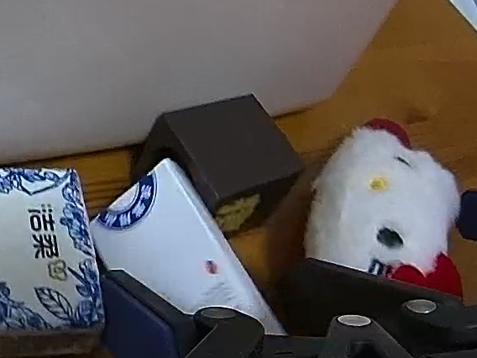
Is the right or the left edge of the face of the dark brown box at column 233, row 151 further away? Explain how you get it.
Normal (right, down, forward): [0.45, -0.59, -0.67]
Result: The right edge.
